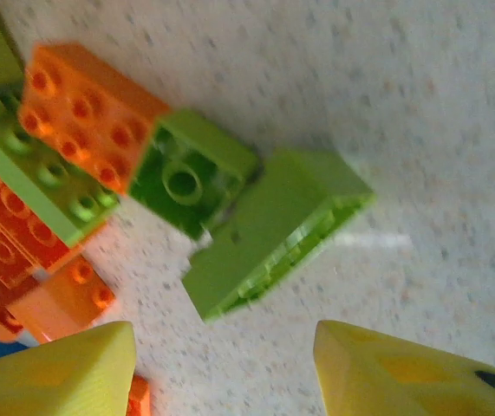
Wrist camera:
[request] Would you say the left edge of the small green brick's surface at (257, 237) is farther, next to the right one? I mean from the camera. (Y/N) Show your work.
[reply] Normal (right, down, forward): (-0.63, 0.03, -0.77)
Result: Y
